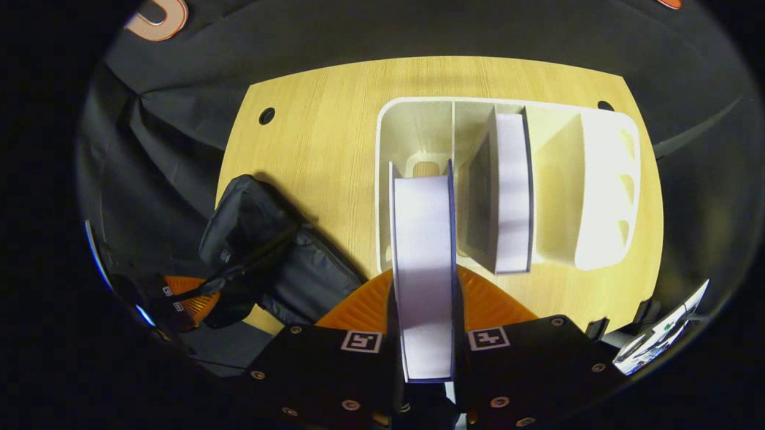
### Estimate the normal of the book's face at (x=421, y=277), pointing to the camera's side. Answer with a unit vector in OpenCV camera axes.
(-0.19, -0.15, -0.97)

